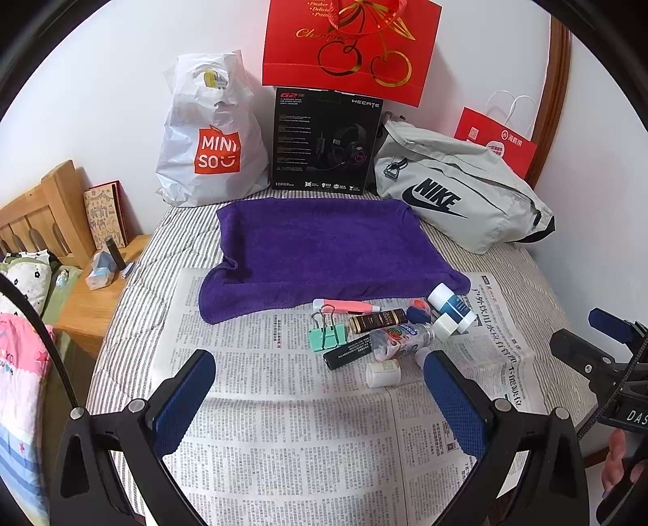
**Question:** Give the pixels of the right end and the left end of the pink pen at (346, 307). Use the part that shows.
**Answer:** (380, 309) and (312, 304)

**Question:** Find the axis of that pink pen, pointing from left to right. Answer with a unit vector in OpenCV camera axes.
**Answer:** (0.99, 0.09, 0.07)

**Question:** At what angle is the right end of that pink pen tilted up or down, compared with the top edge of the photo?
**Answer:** 4 degrees down.

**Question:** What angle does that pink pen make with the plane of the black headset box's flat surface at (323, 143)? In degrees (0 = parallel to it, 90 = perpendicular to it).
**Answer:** 5 degrees.

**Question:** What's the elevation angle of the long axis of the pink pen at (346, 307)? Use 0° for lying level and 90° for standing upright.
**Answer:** 1 degree.

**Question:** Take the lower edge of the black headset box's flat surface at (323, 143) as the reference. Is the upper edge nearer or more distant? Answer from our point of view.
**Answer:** Nearer.

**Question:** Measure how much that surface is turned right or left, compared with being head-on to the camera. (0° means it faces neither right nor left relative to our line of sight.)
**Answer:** 5 degrees right.

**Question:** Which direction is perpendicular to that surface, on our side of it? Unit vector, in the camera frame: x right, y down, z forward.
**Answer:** (0.08, 0.71, -0.70)

